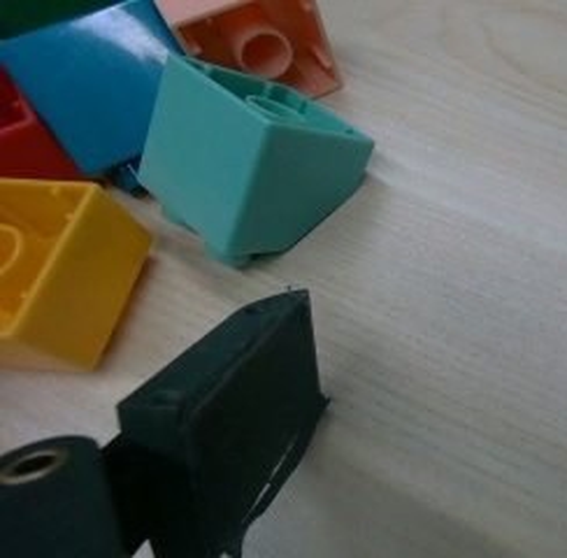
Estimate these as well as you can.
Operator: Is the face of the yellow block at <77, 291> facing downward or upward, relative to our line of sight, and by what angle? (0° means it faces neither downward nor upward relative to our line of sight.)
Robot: 10 degrees downward
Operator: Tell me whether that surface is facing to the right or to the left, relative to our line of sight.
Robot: to the right
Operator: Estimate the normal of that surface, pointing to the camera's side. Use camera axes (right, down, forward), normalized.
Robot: x=0.91, y=0.10, z=-0.41
